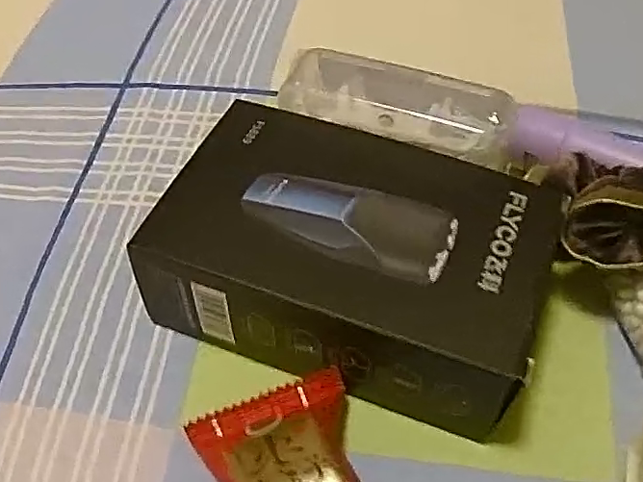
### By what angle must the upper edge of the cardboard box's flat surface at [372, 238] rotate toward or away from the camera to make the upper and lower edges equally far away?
Turn it 39° toward the camera.

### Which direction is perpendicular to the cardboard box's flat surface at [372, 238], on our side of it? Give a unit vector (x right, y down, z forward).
[-0.03, -0.63, -0.78]

